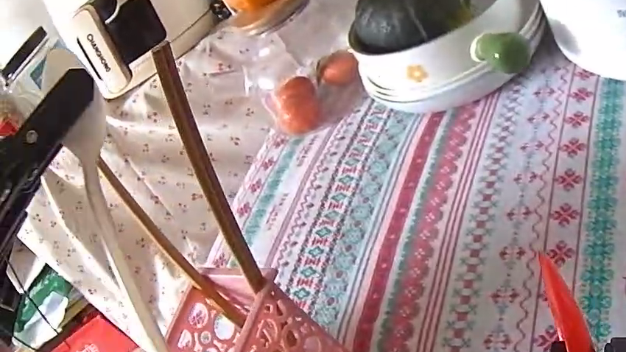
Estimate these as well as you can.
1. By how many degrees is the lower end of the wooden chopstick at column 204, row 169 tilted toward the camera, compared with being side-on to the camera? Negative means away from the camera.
-36
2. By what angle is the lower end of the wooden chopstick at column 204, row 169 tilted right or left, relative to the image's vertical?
Right by 22°.
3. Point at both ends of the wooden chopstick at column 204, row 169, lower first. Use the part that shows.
column 261, row 290 and column 160, row 44
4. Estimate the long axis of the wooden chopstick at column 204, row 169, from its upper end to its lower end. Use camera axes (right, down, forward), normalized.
(0.23, 0.74, 0.63)
